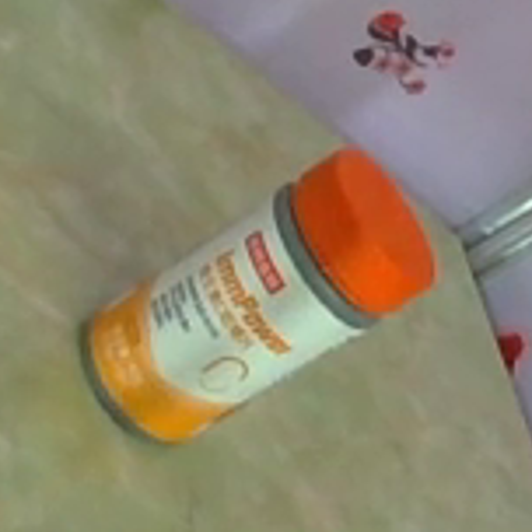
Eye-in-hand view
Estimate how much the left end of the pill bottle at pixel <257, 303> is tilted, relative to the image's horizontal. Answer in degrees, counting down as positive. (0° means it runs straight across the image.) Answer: 37
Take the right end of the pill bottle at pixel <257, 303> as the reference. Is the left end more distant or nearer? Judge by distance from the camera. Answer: More distant.
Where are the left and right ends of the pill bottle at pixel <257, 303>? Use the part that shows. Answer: <110, 413> and <403, 194>
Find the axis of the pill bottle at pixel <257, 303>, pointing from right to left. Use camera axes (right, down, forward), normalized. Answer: [-0.75, 0.57, 0.34]
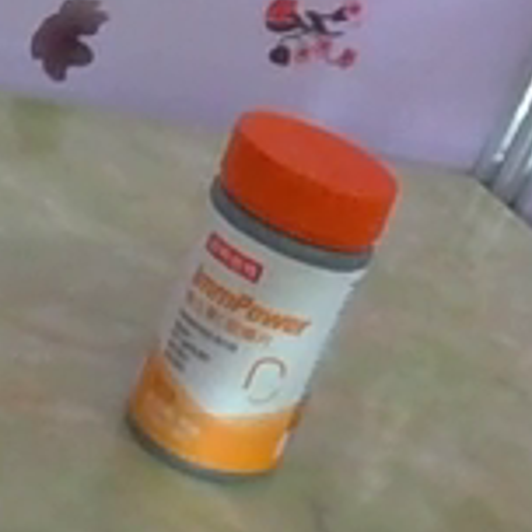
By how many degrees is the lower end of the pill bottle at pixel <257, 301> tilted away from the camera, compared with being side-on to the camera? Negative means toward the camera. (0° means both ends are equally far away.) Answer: 22
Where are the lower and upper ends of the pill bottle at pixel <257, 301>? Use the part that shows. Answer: <191, 470> and <325, 129>
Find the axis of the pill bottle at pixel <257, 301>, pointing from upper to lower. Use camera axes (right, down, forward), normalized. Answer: [-0.36, 0.87, 0.35]
